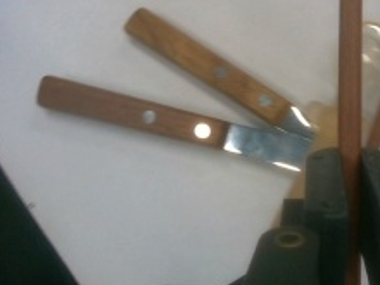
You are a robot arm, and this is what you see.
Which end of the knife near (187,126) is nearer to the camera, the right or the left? the right end
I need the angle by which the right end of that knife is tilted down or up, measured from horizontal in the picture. down by 14 degrees
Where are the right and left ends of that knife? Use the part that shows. (307,156) and (39,89)
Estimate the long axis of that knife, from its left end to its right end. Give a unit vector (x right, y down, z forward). x=0.88, y=0.24, z=-0.41
